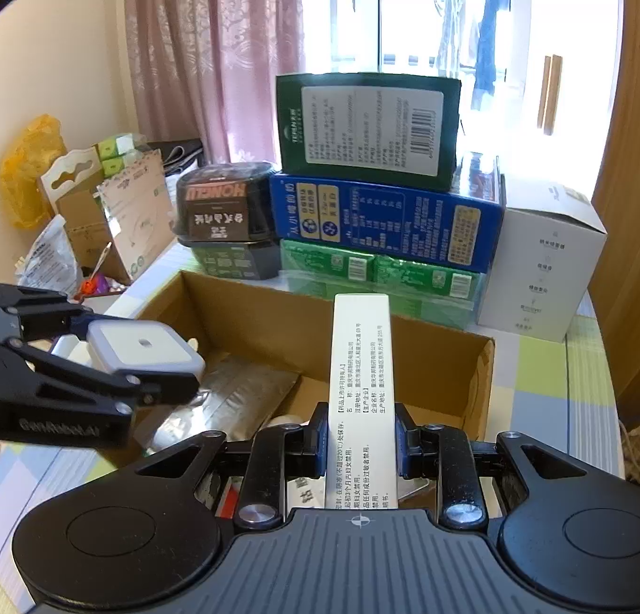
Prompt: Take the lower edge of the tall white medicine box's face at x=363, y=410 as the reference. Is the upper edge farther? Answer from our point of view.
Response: yes

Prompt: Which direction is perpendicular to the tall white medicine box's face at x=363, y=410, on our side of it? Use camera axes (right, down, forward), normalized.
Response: (-0.12, -0.64, -0.76)

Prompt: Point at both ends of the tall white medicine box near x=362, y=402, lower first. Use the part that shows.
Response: x=366, y=509 and x=359, y=293

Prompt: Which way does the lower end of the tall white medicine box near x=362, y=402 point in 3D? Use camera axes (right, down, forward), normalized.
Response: (-0.04, 0.76, -0.64)

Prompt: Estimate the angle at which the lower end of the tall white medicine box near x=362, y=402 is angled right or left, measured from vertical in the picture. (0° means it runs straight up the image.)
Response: right by 2°

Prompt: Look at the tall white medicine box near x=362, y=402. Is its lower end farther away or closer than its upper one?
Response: closer

